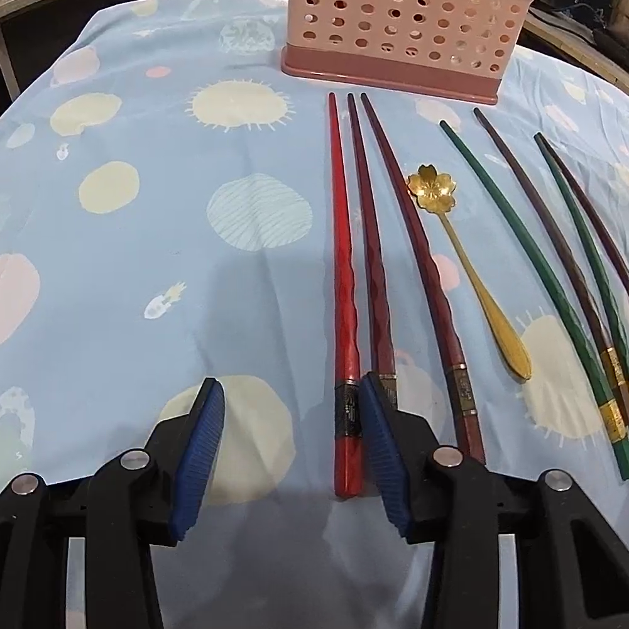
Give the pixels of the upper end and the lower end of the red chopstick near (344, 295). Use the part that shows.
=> (332, 93) and (346, 498)
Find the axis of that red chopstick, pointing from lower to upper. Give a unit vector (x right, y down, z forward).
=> [0.01, -0.86, 0.51]
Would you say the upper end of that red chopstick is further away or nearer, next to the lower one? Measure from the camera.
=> further away
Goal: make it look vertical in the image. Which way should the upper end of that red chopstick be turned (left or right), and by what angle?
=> turn it right by 2°
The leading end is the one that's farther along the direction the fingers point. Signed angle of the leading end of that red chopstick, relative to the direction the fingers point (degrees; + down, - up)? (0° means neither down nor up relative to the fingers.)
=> -40
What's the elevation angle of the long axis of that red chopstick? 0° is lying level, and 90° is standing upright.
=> 1°
